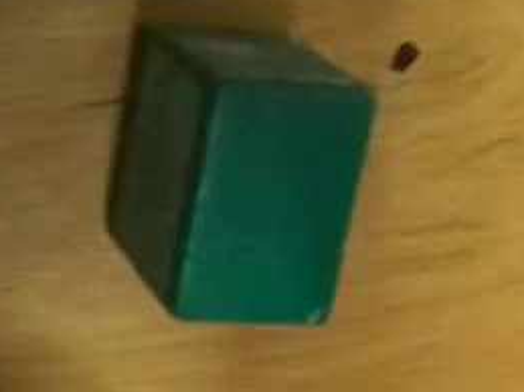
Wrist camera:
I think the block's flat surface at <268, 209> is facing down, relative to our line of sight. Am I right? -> Yep
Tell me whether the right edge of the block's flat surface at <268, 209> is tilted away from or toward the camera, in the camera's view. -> Away
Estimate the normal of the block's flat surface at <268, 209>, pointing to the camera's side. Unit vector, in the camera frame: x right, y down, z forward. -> (0.32, 0.32, -0.89)
